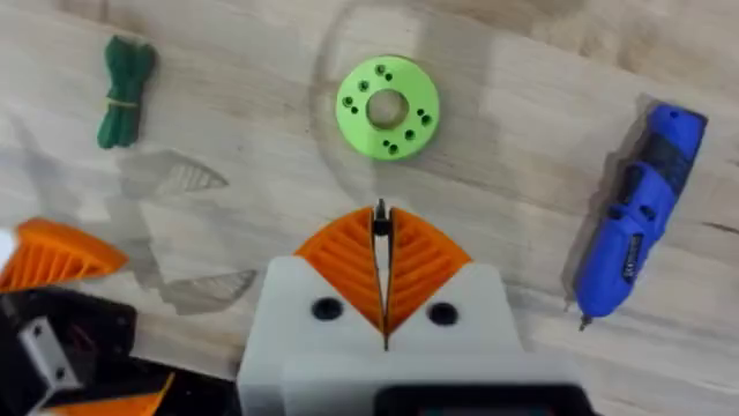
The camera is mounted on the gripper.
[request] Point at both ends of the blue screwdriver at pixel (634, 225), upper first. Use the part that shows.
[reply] (690, 109) and (582, 331)
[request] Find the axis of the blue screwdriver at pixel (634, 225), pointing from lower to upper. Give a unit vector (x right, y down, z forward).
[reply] [0.25, -0.91, -0.32]
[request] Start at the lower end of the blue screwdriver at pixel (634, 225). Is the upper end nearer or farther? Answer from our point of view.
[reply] nearer
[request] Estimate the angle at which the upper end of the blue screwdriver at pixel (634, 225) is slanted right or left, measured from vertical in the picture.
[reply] 26 degrees right
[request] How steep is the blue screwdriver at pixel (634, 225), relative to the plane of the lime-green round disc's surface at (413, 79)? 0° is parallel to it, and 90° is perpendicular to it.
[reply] 4 degrees
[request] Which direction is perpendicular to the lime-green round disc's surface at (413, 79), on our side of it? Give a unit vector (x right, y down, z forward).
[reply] [-0.03, 0.38, -0.92]
